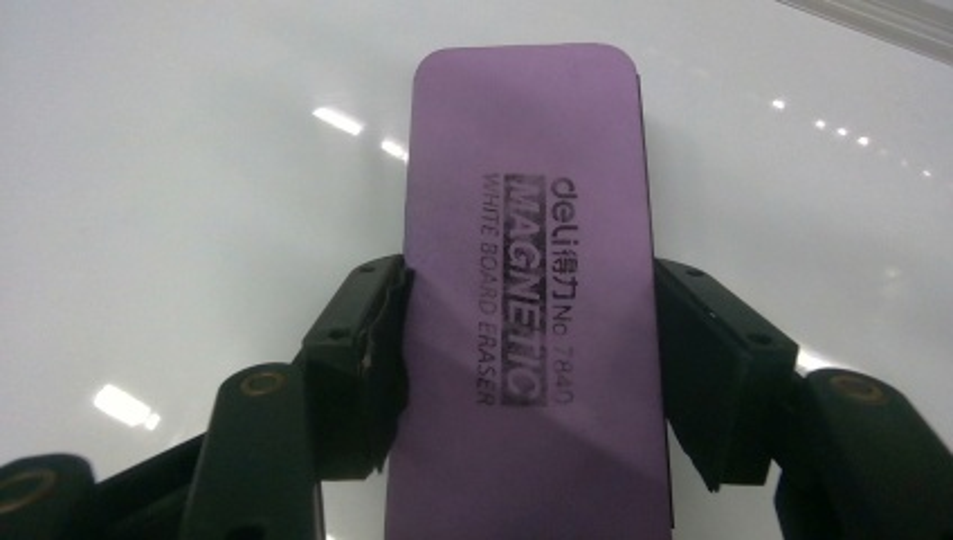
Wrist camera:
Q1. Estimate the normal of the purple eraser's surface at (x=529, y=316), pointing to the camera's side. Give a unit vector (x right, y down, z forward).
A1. (-0.08, -0.25, -0.97)

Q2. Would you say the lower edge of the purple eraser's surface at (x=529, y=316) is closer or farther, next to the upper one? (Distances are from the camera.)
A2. Closer

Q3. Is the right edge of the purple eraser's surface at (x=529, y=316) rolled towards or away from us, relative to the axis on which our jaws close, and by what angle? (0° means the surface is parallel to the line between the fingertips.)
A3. Towards by 5 degrees

